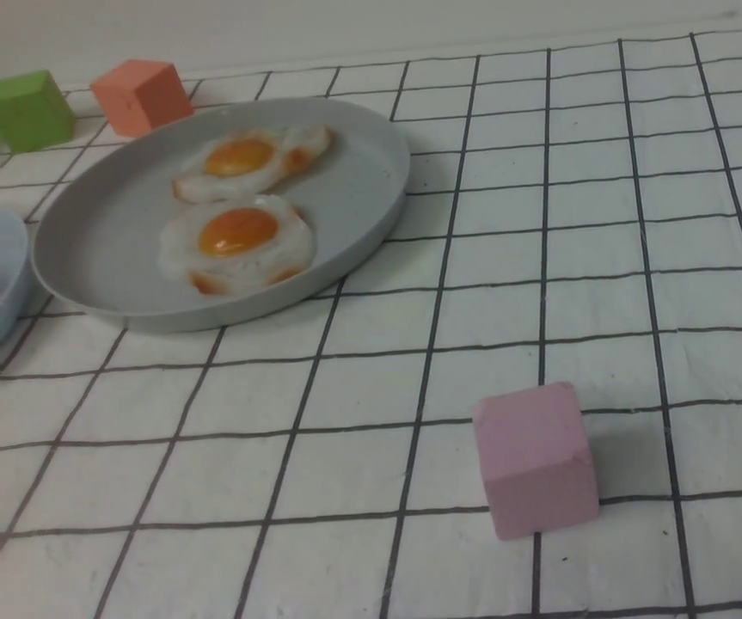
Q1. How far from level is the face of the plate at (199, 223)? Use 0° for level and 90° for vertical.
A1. 3°

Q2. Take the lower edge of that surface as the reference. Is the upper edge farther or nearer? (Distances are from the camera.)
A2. Farther

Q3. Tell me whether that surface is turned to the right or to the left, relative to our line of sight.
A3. Left

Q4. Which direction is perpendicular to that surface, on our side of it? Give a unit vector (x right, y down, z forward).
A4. (-0.26, -0.70, -0.66)

